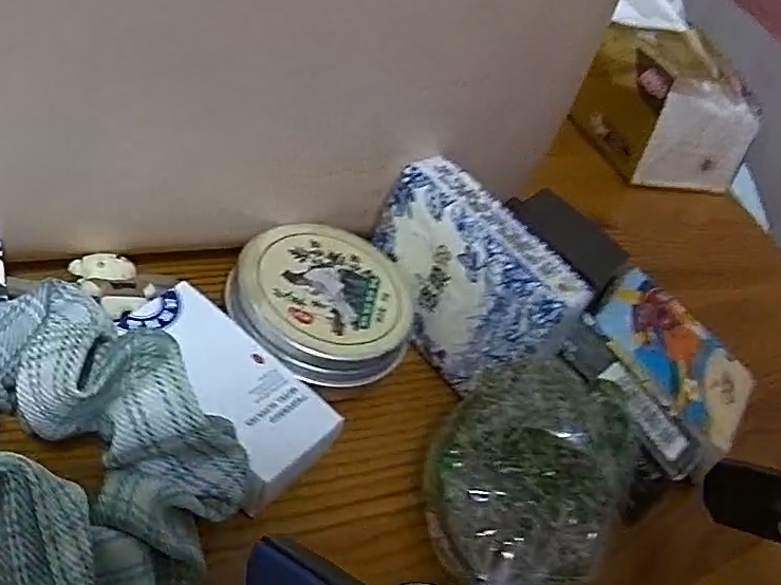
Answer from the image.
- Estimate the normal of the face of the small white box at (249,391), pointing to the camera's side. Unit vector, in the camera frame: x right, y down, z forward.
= [0.34, -0.72, -0.60]
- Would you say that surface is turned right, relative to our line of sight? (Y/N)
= Y
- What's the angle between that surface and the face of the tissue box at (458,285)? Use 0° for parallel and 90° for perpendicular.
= 84 degrees
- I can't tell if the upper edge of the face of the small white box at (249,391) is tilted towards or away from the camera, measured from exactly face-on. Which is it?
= Away
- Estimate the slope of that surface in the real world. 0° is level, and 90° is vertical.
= 1 degree
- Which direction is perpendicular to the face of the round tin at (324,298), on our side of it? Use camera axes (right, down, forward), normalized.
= [0.34, -0.69, -0.64]
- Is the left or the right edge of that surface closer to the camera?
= The left edge
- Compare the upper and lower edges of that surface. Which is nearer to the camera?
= The lower edge
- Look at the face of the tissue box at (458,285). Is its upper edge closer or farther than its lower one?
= Closer
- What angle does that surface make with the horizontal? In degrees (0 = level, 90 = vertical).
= 83 degrees
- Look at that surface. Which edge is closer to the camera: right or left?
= The right edge
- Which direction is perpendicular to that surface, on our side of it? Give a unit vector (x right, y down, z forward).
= [-0.64, 0.18, -0.75]
